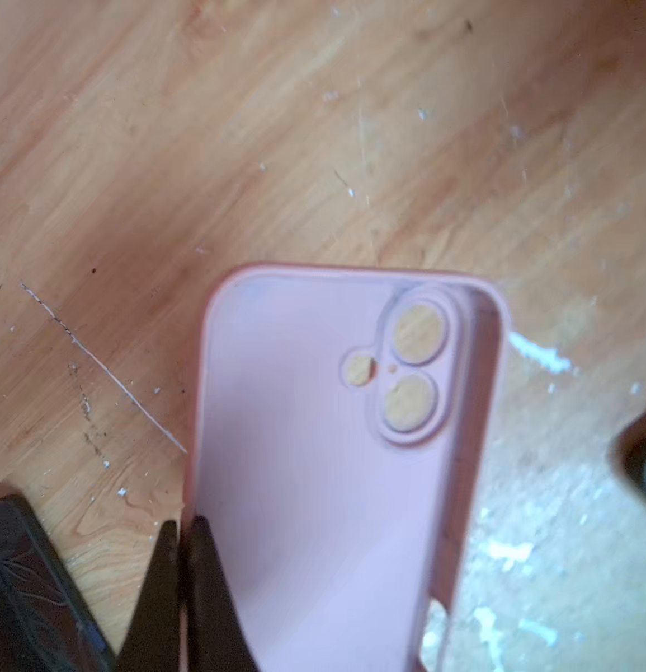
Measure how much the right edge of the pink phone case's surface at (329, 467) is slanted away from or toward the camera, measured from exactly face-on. 27° away
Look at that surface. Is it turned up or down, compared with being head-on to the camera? down
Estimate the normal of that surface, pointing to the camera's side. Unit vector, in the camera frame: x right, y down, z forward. [0.41, 0.21, -0.89]
